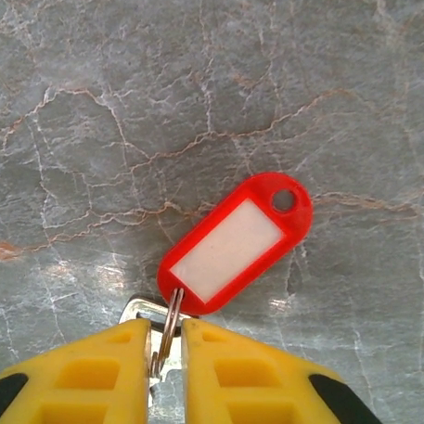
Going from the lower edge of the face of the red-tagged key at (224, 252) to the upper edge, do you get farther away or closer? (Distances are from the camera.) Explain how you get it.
Normal (right, down, forward): (-0.04, 0.27, -0.96)
Result: Closer.
